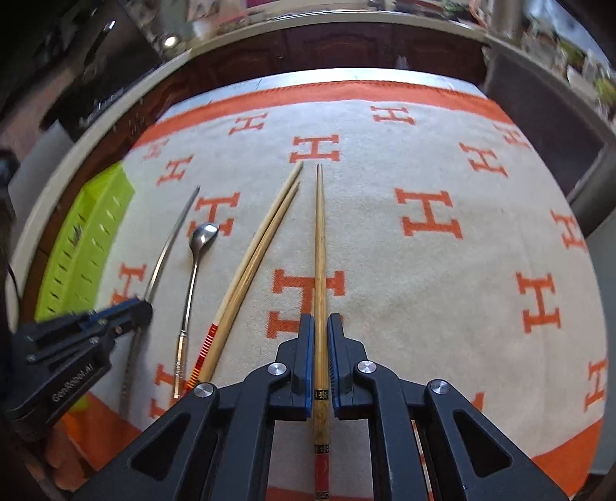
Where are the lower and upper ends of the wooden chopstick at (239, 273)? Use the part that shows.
(189, 391) and (302, 161)
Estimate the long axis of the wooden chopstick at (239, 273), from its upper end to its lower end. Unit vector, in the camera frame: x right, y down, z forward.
[-0.36, 0.84, -0.40]
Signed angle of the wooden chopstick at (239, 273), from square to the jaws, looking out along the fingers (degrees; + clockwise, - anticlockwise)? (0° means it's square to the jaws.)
25
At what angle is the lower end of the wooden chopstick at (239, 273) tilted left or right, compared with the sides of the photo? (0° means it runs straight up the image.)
left by 26 degrees
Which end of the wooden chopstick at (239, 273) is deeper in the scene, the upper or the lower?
upper
